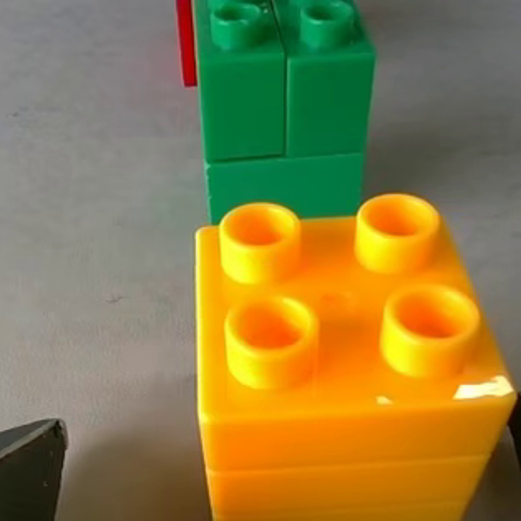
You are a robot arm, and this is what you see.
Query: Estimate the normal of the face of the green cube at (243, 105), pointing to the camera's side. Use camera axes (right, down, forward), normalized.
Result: (0.10, 0.64, -0.76)
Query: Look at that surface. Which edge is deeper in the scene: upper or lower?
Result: The lower edge.
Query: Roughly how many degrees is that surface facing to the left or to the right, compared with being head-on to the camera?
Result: To the right by 5°.
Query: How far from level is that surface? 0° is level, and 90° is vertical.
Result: 90°.
